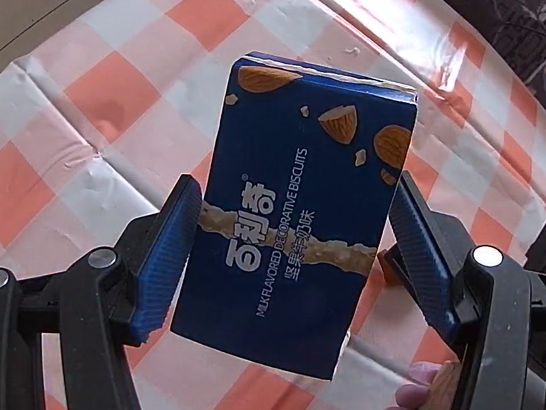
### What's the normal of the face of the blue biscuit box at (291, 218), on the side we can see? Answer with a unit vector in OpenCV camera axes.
x=-0.17, y=0.20, z=-0.97

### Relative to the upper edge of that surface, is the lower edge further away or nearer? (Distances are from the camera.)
Further away

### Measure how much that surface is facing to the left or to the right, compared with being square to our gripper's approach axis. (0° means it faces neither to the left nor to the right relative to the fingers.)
Left by 8°

